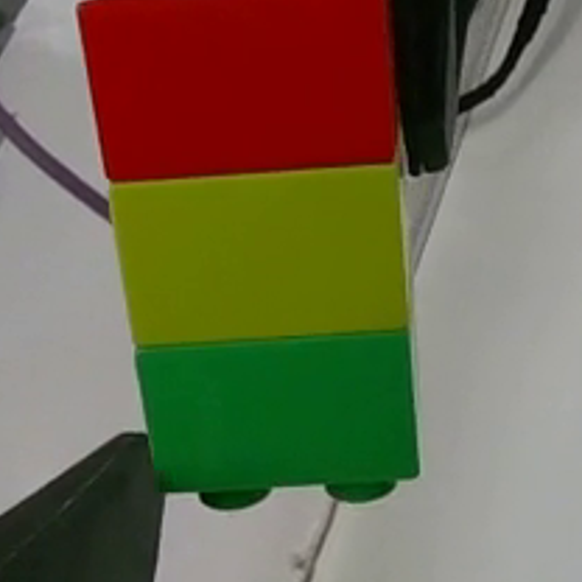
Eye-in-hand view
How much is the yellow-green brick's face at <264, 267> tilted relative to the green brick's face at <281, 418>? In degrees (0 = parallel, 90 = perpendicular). 1°
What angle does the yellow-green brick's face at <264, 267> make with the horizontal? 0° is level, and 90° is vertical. 63°
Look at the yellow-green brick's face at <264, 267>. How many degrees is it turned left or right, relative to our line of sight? 7° left
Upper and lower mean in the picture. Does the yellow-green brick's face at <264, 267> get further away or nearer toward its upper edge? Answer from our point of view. nearer
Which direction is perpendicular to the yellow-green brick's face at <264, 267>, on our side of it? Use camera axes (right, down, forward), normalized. [-0.09, 0.33, -0.94]
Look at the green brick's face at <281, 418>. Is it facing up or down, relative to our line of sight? down
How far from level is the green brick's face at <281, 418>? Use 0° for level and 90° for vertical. 62°
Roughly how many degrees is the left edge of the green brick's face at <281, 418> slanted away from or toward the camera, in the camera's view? 7° away
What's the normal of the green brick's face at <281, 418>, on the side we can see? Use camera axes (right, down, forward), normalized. [-0.11, 0.32, -0.94]
